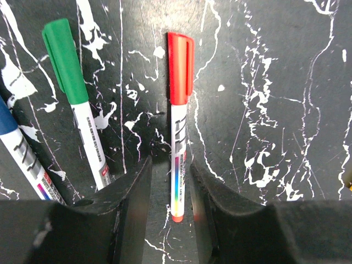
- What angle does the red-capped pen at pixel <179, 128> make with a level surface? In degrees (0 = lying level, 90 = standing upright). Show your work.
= Ends: upper <181, 32>; lower <176, 221>
Axis, lower to upper (right, down, forward): [0.02, -0.91, -0.42]
Up: [0.26, 0.41, -0.87]
Result: 0°
